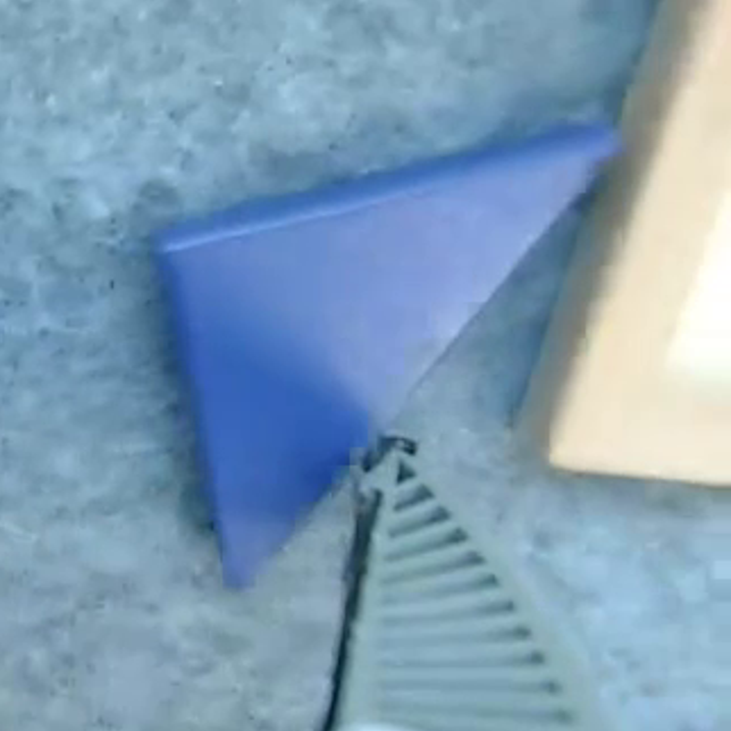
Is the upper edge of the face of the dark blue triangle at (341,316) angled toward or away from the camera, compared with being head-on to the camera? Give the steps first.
Normal (right, down, forward): (0.33, 0.45, -0.83)
Result: Toward
